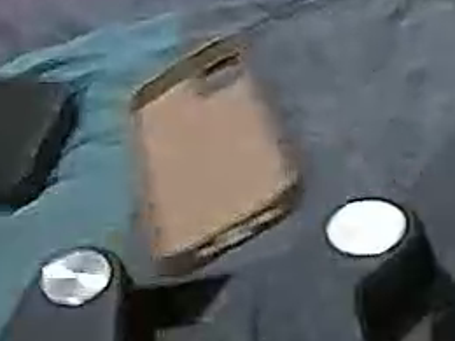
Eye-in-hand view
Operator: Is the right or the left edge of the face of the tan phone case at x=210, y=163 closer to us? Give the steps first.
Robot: Normal (right, down, forward): [-0.47, -0.71, -0.51]
Result: right
